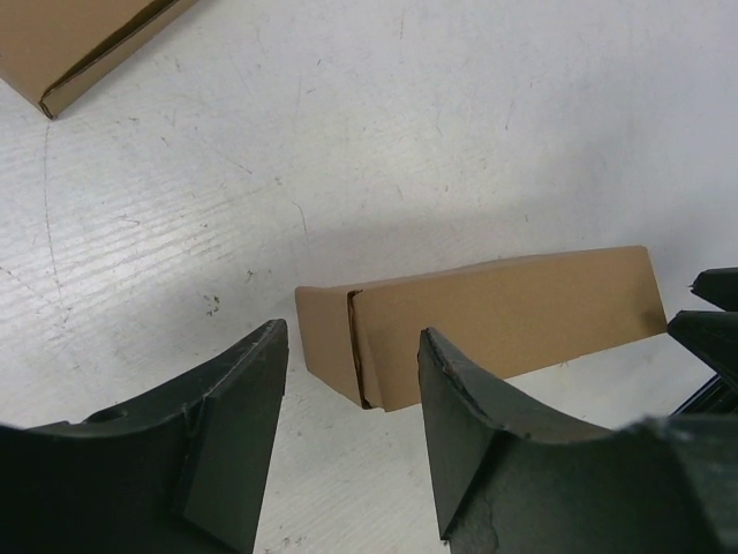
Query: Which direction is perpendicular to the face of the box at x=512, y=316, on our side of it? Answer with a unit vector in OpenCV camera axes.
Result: (0.36, -0.04, -0.93)
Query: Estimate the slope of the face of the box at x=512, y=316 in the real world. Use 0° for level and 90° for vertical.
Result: 3 degrees
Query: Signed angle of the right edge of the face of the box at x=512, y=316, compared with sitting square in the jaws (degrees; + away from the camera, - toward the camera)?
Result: 22
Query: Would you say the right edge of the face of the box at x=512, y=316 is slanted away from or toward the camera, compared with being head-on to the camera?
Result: Away from the camera
